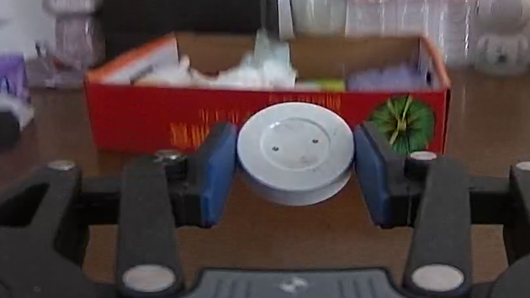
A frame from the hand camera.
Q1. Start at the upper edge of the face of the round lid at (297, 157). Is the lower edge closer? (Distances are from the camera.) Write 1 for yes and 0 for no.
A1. 1

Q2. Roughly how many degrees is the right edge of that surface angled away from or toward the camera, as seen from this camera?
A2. toward by 5°

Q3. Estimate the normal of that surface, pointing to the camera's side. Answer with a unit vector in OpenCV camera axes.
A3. [-0.12, -0.59, -0.80]

